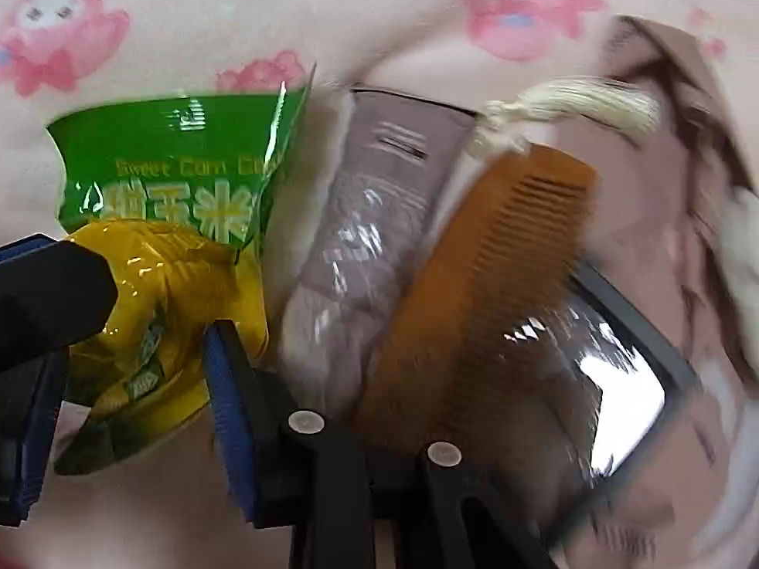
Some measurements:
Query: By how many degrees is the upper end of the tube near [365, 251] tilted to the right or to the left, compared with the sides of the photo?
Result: Right by 21°.
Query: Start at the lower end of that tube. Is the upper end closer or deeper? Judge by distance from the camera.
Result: Deeper.
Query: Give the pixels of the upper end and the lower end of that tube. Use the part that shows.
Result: [416, 95] and [296, 401]
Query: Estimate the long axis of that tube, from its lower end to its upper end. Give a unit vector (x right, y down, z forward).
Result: x=0.38, y=-0.92, z=0.12
